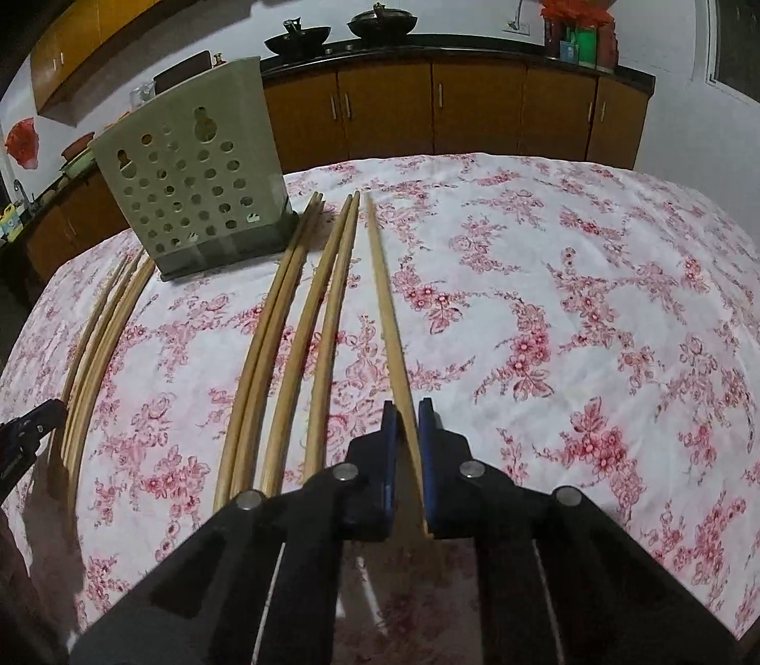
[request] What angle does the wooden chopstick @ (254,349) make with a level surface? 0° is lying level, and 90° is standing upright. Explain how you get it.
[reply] Ends: lower (219,513); upper (317,192)
Axis, upper to lower (right, down, forward): (-0.04, 0.79, -0.62)
Up: (-0.12, -0.63, -0.77)
Result: 1°
